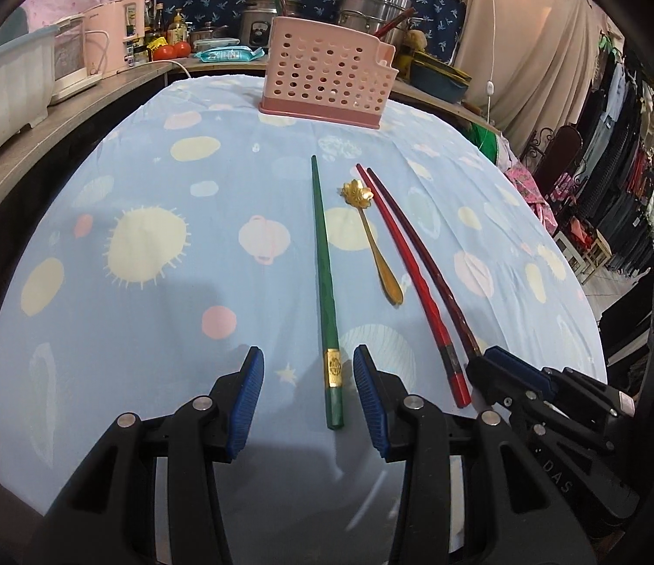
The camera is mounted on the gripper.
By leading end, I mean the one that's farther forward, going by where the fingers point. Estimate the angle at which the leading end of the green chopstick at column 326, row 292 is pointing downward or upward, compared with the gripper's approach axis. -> Upward by 38 deg
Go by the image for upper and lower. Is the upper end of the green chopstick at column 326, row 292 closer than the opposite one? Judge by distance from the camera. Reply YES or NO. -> NO
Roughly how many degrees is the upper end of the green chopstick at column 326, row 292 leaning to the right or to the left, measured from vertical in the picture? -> To the left by 5 deg
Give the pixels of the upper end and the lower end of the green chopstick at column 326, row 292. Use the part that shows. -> column 313, row 155 and column 336, row 429
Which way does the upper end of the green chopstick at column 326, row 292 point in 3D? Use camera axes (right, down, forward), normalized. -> x=-0.07, y=-0.81, z=0.59
